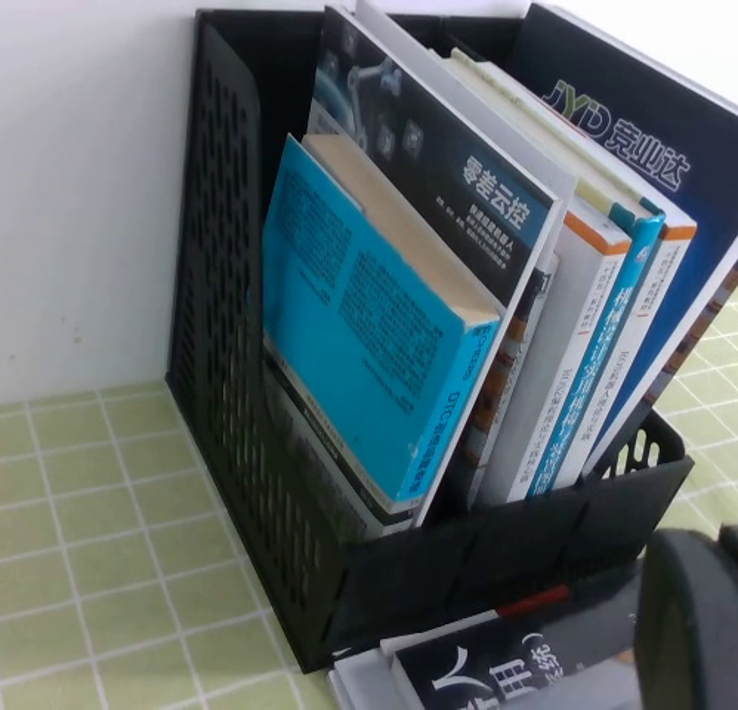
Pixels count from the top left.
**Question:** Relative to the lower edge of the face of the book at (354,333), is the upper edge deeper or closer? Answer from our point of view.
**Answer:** Closer

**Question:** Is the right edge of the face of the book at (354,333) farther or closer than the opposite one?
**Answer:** Closer

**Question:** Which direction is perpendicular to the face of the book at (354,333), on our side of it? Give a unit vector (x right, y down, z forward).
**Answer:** x=-0.83, y=0.10, z=-0.54

